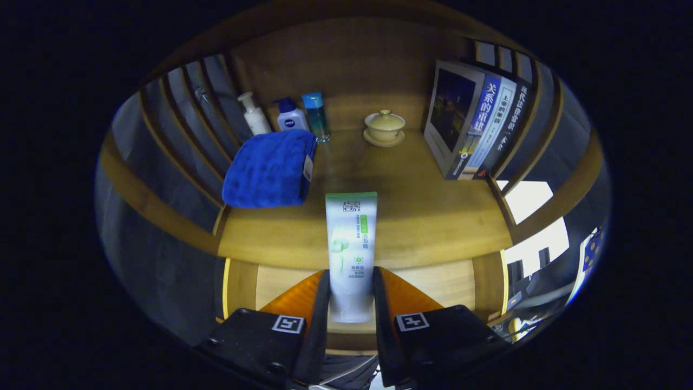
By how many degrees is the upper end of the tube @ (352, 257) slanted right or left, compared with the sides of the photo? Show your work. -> Ends: upper (353, 191); lower (350, 322)
Result: 1 degree right
